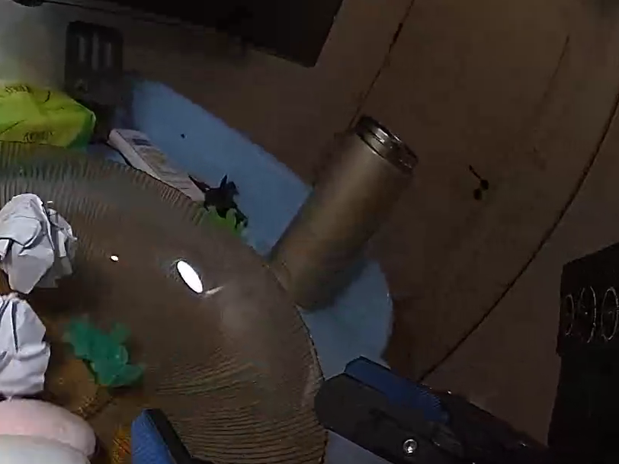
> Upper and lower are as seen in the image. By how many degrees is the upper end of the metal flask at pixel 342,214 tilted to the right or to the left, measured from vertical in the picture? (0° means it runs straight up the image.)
30 deg right.
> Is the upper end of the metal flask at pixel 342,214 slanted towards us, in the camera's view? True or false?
True.
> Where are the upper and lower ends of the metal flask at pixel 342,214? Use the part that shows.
387,127 and 289,298
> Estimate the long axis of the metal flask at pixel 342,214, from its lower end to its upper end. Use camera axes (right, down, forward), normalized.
x=0.51, y=-0.79, z=-0.34
